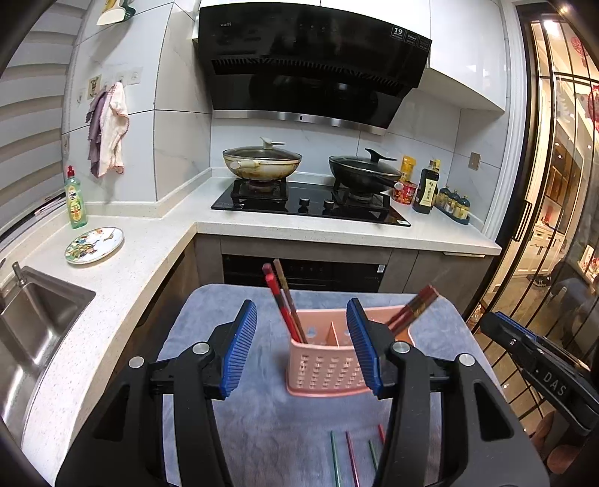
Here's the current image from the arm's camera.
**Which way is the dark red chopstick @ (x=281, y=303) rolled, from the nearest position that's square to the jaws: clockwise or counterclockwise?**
Counterclockwise

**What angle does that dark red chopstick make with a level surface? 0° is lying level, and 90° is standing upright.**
72 degrees

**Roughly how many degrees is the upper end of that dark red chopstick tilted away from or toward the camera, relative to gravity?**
2 degrees toward

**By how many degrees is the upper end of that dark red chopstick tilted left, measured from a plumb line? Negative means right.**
18

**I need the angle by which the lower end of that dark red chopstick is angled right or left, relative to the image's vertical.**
23 degrees right

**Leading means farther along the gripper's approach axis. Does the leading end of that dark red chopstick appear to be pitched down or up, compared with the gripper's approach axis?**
Down

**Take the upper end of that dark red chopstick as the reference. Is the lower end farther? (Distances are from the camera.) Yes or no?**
Yes

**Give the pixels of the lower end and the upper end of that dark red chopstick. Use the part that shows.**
(x=298, y=343) and (x=264, y=263)

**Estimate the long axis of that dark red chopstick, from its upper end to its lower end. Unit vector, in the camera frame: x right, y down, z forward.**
x=0.23, y=0.84, z=0.50

